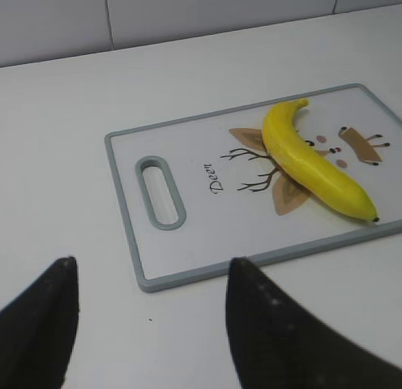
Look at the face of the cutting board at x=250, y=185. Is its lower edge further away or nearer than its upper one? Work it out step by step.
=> Normal (right, down, forward): (0.03, -0.64, -0.77)
Result: Nearer.
